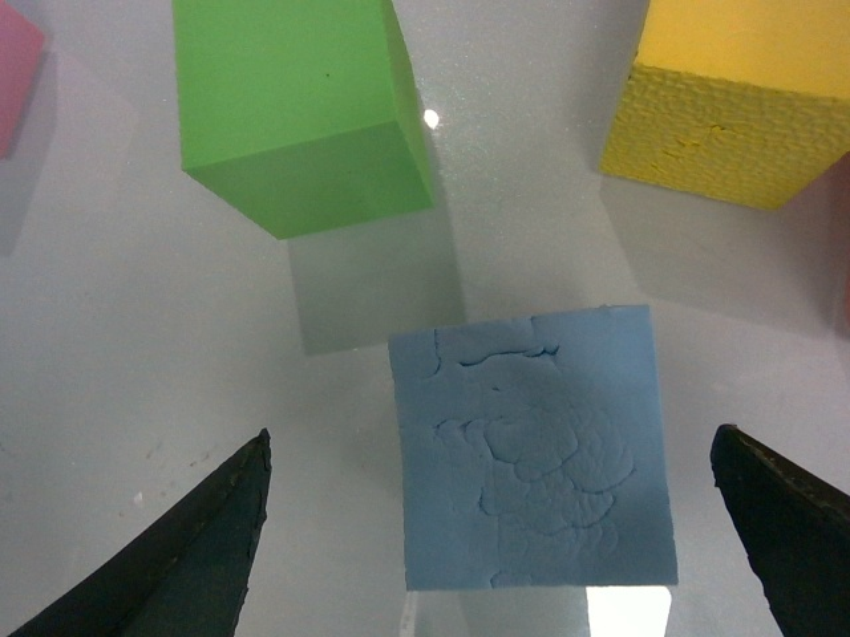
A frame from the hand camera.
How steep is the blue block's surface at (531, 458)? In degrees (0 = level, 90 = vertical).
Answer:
1 deg.
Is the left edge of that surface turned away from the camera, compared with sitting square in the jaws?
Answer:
Yes.
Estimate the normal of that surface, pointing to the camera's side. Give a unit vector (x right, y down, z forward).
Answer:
(-0.16, -0.16, -0.98)
